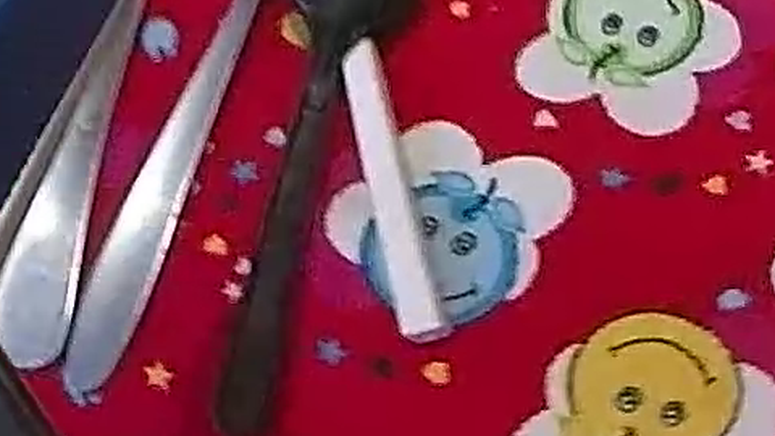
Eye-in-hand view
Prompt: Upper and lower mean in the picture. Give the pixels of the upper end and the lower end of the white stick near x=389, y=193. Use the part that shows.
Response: x=357, y=41 and x=426, y=341

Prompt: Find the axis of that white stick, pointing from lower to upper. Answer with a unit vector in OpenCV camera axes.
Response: [-0.17, -0.90, 0.41]

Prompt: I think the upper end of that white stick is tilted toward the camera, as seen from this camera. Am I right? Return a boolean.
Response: false

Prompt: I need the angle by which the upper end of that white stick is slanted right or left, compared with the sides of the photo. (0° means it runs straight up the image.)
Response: 13 degrees left

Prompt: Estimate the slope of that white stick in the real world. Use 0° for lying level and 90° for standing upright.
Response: 1 degree

